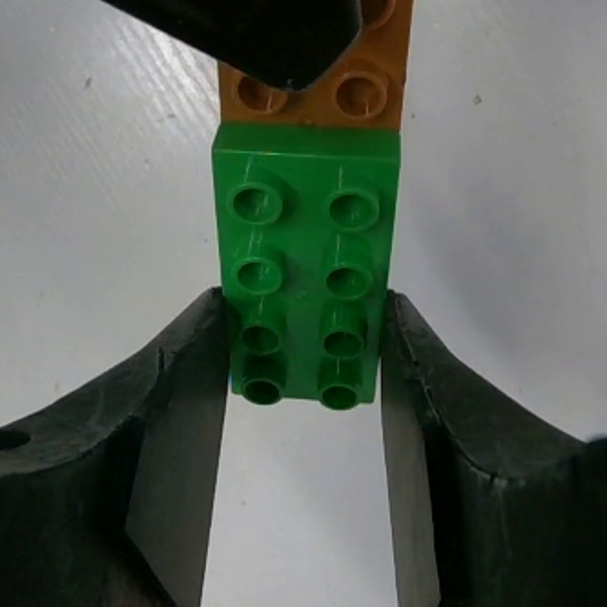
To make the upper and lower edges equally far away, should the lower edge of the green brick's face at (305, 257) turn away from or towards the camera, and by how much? Turn it 40° towards the camera.
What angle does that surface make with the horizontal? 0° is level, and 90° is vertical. 24°.
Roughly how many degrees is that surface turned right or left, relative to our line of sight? 6° left.
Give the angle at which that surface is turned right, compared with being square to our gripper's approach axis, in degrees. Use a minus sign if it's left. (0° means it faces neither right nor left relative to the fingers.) -2
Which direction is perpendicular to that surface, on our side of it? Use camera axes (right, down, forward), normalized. x=-0.08, y=0.68, z=-0.73
